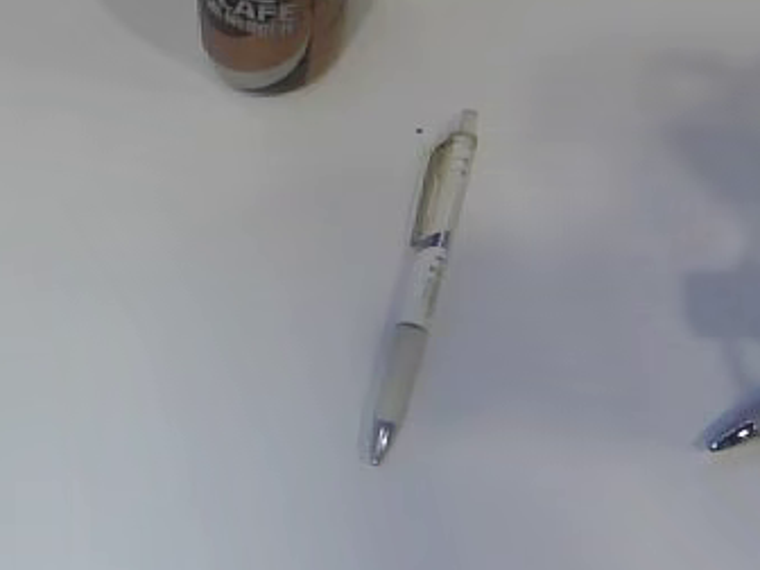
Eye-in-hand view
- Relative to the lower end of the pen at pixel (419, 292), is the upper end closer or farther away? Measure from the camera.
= farther away
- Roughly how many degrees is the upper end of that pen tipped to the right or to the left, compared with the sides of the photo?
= to the right by 13°
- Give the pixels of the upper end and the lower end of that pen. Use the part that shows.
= (461, 109) and (379, 465)
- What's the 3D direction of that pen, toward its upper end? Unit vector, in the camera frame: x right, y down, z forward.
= x=0.21, y=-0.90, z=0.39
